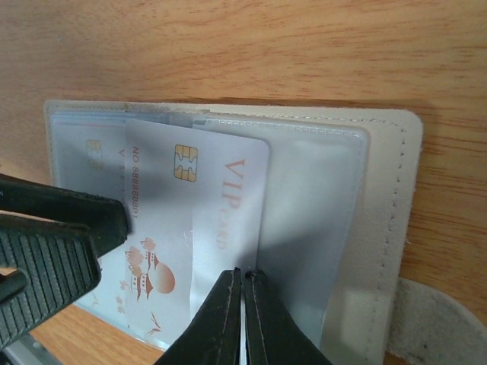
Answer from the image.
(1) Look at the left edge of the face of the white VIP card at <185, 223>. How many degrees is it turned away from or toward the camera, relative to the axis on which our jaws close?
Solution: Away from the camera by 26 degrees.
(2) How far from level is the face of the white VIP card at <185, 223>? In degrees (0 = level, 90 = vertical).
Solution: 6 degrees.
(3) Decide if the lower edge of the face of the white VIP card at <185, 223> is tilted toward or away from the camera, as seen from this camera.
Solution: Away from the camera.
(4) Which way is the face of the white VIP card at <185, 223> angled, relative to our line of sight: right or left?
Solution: Left.
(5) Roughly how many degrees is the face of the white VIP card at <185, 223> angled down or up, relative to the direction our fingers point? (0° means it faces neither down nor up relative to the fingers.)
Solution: Up by 14 degrees.
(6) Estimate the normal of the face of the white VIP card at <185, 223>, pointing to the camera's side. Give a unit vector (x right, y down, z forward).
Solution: [-0.44, 0.19, -0.88]
